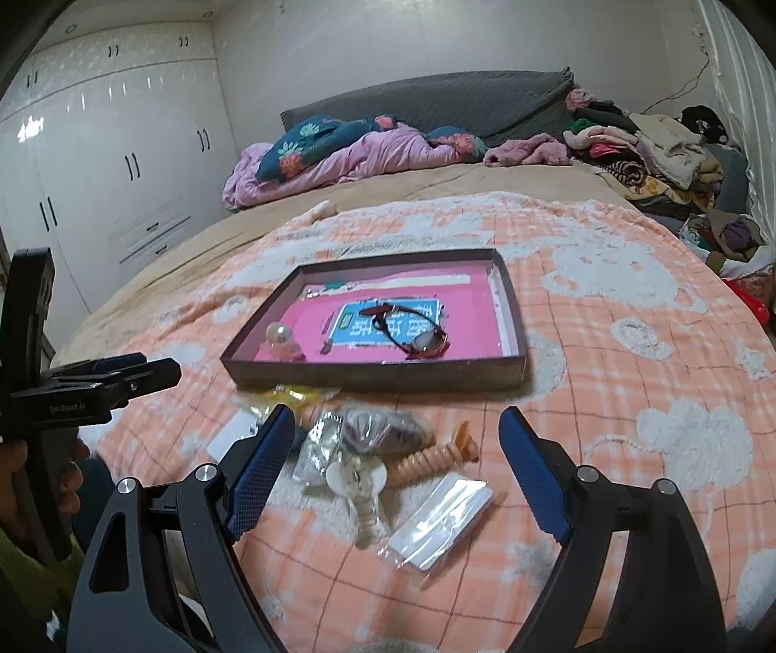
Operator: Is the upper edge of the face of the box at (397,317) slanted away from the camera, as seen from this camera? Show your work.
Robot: Normal (right, down, forward): [-0.17, -0.80, -0.58]
Result: yes
